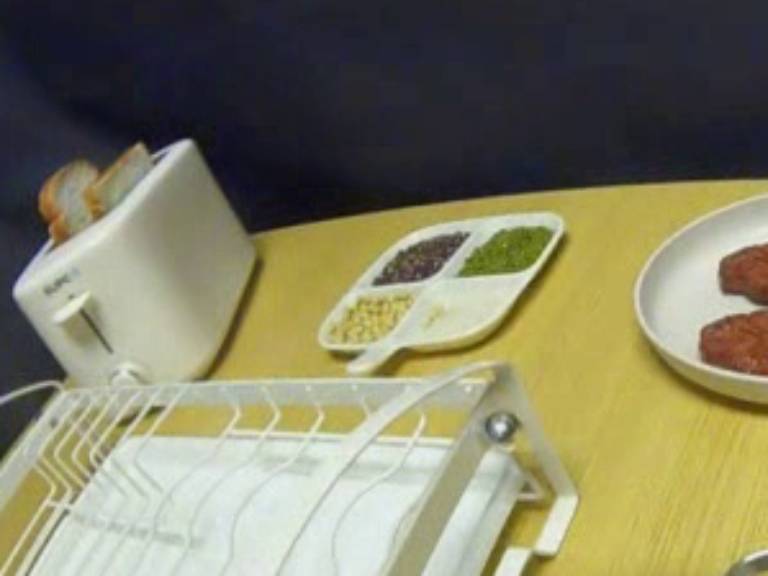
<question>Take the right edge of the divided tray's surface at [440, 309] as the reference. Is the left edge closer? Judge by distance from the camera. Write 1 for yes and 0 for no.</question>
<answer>0</answer>
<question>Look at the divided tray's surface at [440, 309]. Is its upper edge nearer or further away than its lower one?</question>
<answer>Further away</answer>
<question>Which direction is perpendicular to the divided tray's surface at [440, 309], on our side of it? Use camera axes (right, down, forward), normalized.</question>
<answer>[-0.40, -0.80, -0.45]</answer>
